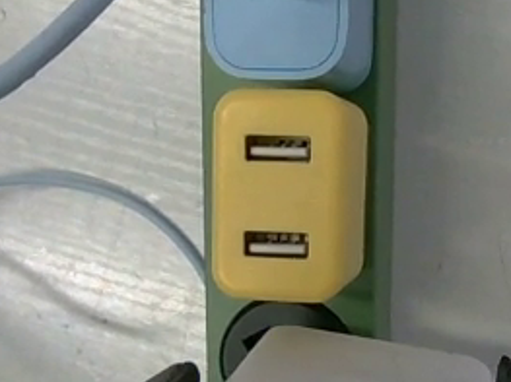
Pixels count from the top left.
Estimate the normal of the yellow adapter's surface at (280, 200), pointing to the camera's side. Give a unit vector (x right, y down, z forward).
[-0.24, 0.05, -0.97]
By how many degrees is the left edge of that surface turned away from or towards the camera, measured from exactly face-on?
Away by 12 degrees.
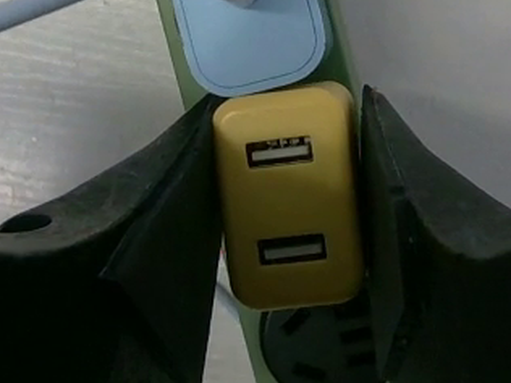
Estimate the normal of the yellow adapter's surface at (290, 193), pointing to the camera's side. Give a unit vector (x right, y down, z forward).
[-0.04, 0.18, -0.98]
